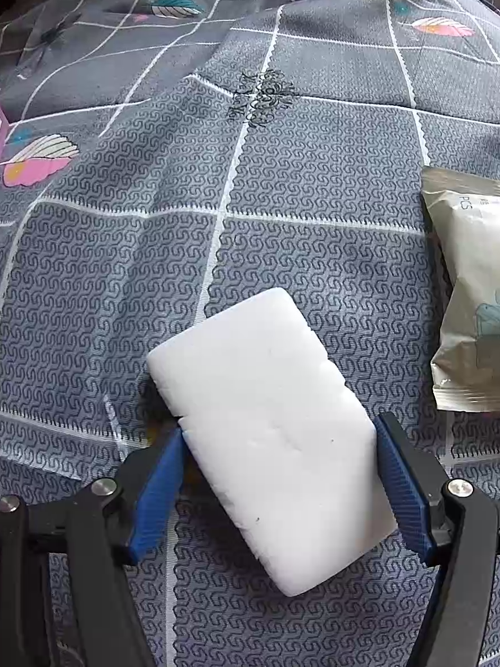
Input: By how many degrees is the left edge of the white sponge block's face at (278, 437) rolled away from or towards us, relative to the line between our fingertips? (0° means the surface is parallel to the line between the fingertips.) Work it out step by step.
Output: Normal (right, down, forward): [0.00, -0.35, -0.94]
Line between the fingertips: [1.00, 0.00, -0.09]
Result: 5 deg towards
